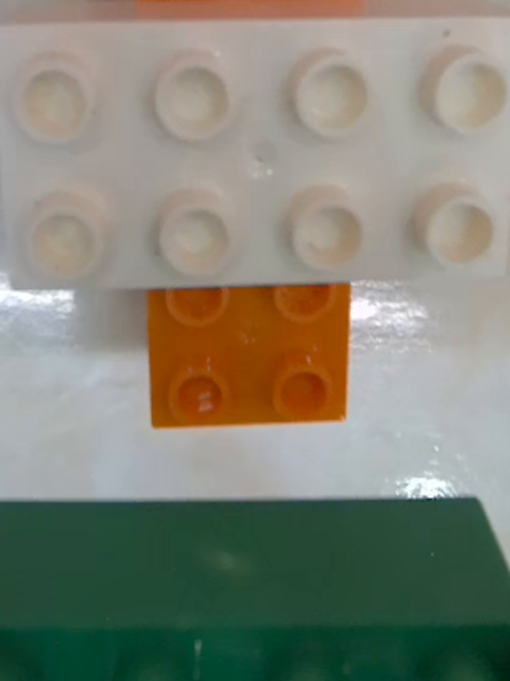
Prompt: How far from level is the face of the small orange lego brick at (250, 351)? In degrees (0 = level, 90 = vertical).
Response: 2°

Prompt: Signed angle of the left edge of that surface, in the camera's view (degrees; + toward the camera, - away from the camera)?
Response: 4

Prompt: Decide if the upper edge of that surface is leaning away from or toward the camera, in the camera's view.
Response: toward the camera

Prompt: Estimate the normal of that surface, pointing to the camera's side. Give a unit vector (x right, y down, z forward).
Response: x=0.07, y=0.46, z=-0.89

